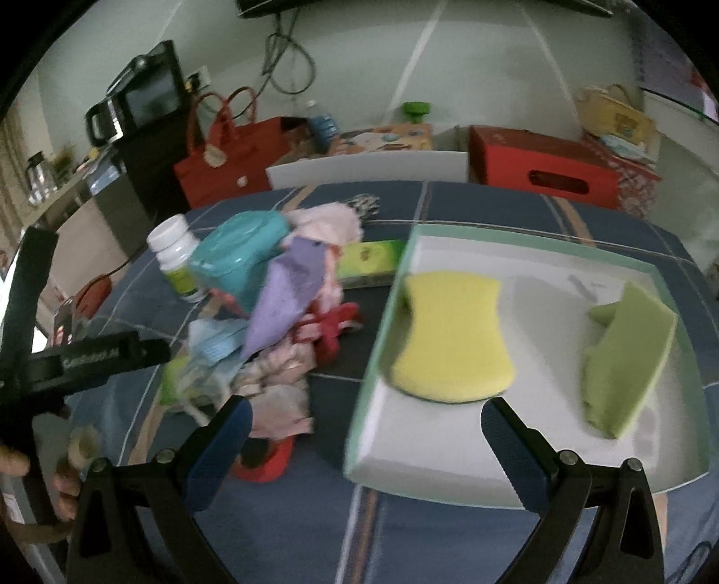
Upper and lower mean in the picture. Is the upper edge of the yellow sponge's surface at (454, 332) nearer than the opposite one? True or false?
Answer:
False
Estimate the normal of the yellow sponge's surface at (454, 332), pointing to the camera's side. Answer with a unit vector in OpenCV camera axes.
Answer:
x=-0.22, y=-0.68, z=-0.70
